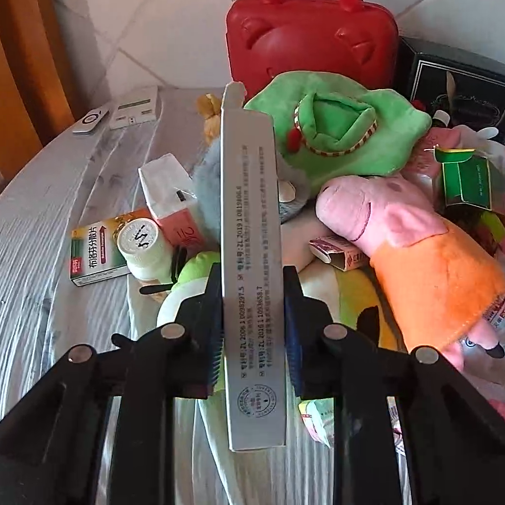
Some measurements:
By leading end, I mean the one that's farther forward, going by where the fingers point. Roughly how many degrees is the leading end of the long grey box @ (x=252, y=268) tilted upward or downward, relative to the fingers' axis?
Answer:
Up by 54 deg.
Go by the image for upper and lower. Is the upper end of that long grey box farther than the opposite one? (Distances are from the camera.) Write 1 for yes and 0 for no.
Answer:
1
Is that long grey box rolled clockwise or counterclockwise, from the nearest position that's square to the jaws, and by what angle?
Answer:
CCW by 2 deg.
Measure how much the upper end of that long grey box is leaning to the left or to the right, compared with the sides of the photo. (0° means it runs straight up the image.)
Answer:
Left by 2 deg.
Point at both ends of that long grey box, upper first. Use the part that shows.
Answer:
(x=246, y=82) and (x=258, y=451)
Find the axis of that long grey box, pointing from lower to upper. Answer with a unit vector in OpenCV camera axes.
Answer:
(-0.03, -0.98, 0.18)
